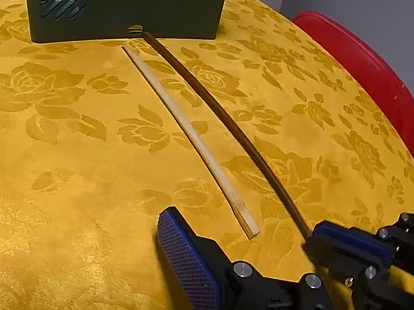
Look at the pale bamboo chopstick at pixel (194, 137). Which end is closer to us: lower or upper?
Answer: the lower end
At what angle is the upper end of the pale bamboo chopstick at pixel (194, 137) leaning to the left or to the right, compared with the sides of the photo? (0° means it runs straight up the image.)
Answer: 34° to the left
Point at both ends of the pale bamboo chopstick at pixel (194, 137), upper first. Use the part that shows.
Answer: (123, 44) and (254, 236)
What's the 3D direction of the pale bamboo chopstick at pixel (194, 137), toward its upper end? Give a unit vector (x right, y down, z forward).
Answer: x=-0.51, y=-0.73, z=0.45
